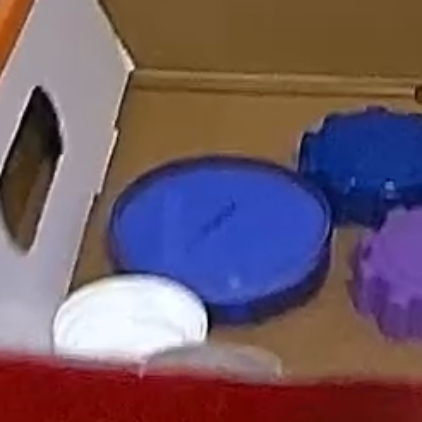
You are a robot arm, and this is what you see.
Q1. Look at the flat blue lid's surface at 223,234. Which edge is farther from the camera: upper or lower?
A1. the upper edge

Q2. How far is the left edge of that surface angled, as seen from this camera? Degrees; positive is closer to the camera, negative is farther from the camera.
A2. -5

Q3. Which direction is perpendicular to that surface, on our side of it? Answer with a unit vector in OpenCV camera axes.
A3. [-0.07, -0.74, -0.67]

